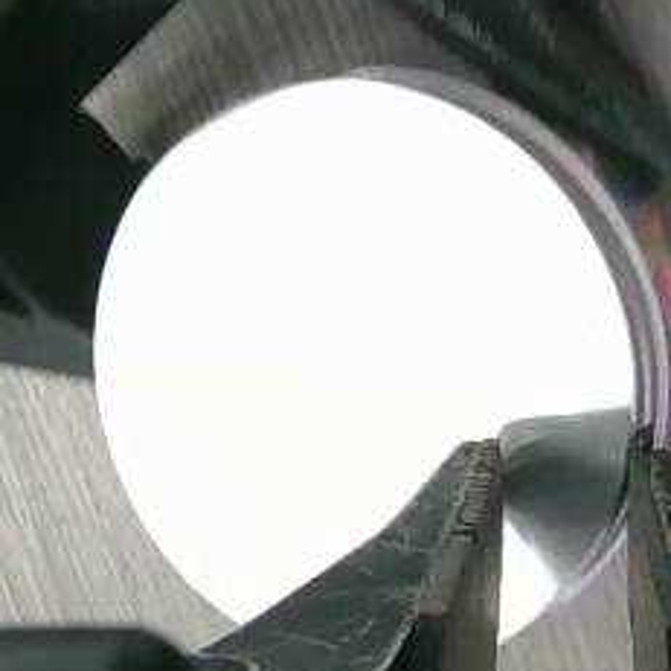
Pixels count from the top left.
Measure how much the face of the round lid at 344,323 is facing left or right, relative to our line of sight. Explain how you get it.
Normal (right, down, forward): [-0.46, 0.13, -0.88]
Result: 28° left
